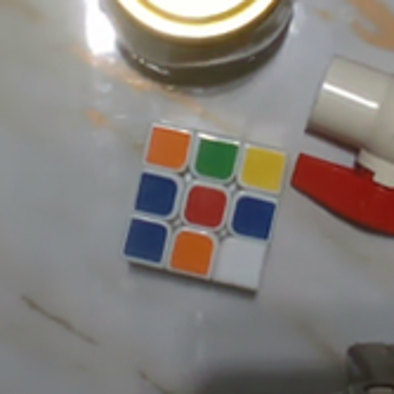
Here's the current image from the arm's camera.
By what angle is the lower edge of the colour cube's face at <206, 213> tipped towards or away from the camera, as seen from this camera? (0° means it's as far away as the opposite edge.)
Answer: Away from the camera by 6 degrees.
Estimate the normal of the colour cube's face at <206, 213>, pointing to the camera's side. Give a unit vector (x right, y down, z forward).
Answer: [-0.02, 0.08, -1.00]
